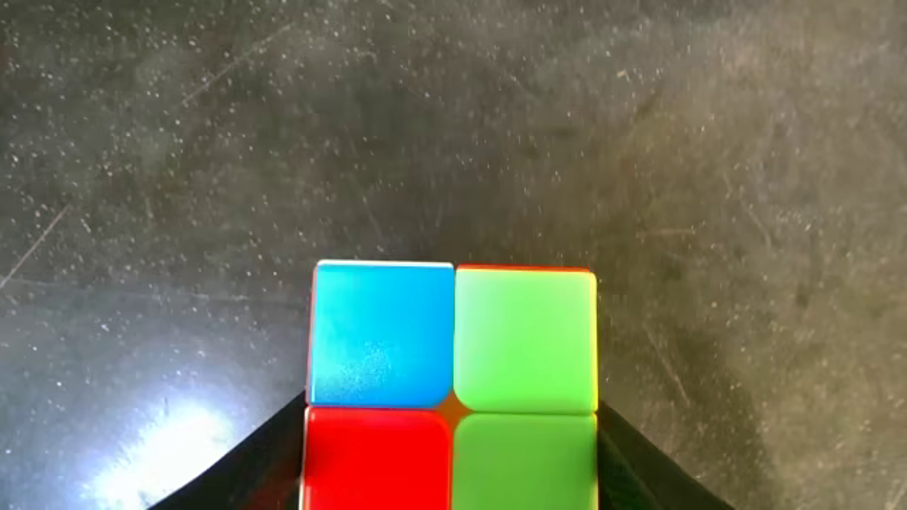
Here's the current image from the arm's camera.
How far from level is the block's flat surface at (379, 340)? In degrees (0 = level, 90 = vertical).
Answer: 7 degrees
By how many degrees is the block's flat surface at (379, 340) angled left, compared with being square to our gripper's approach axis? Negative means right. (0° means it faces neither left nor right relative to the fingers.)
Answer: -4
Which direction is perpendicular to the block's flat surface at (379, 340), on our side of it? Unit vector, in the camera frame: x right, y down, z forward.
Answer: x=0.06, y=-0.19, z=-0.98
